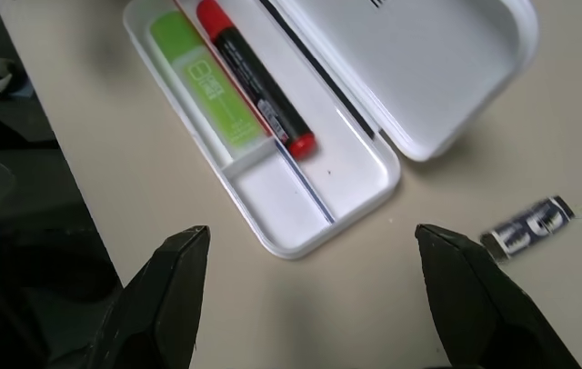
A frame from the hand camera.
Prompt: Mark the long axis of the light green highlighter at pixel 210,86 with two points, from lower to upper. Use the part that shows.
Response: 251,147 and 162,15

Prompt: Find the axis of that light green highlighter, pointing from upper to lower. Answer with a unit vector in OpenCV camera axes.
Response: (0.54, 0.79, -0.30)

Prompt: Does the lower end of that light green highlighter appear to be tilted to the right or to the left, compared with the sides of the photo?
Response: to the right

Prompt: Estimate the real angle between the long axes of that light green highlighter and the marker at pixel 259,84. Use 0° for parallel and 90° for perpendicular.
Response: 1 degree

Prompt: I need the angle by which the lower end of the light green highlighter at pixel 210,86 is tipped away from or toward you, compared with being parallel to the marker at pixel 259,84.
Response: 0 degrees

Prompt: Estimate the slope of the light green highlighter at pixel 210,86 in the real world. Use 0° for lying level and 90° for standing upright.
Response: 0 degrees

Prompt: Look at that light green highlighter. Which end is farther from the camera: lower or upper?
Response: the upper end

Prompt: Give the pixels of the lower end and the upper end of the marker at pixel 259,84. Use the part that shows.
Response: 310,153 and 199,4

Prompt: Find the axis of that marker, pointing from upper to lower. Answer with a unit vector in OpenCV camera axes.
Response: (0.55, 0.78, -0.31)

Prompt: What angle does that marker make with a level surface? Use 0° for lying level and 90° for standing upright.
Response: 1 degree

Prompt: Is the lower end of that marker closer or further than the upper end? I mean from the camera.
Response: closer

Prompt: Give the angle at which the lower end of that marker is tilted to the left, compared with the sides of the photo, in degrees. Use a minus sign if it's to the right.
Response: -37

